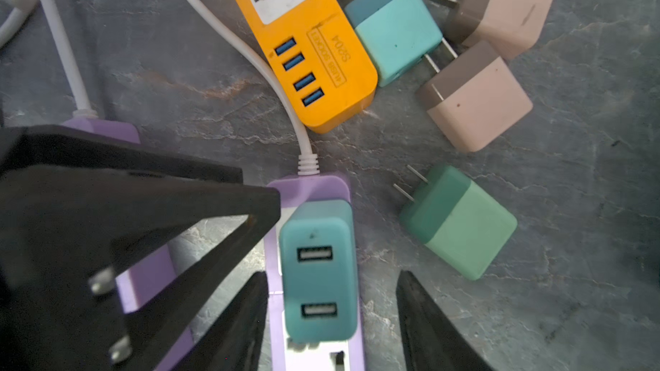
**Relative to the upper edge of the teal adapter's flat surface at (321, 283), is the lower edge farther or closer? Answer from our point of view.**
Farther

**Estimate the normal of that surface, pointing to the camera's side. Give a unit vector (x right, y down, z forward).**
[-0.07, 0.10, -0.99]

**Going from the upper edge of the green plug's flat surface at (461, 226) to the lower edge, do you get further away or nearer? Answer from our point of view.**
Further away

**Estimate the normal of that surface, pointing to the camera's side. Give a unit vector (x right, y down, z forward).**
[-0.05, 0.13, -0.99]

